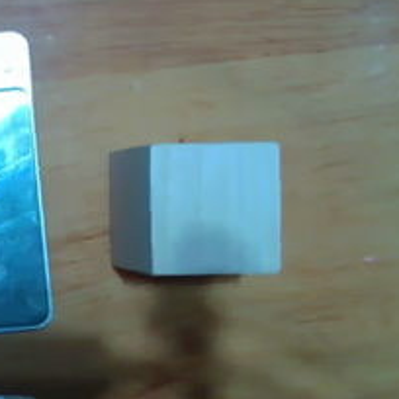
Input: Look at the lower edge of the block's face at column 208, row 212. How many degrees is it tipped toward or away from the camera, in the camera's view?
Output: 5 degrees away from the camera
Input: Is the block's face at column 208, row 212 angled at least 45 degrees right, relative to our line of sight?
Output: No
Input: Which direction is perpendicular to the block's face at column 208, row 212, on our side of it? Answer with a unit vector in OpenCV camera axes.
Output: [0.38, 0.07, -0.92]
